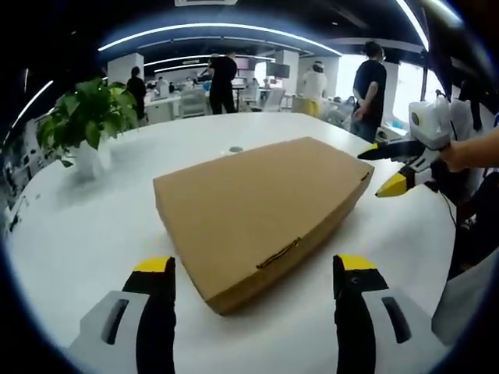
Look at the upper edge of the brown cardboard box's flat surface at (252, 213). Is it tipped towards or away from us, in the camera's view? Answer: Away.
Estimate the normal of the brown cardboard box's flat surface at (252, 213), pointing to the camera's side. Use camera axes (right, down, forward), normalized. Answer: x=0.03, y=-0.80, z=-0.60
